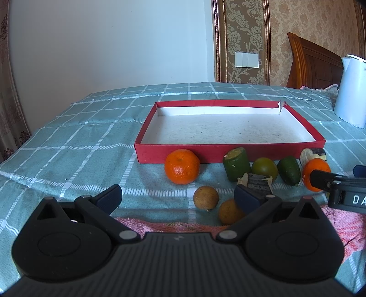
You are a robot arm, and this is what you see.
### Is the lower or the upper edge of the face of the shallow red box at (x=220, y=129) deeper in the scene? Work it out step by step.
Normal (right, down, forward): (-0.04, -0.82, -0.57)
Result: upper

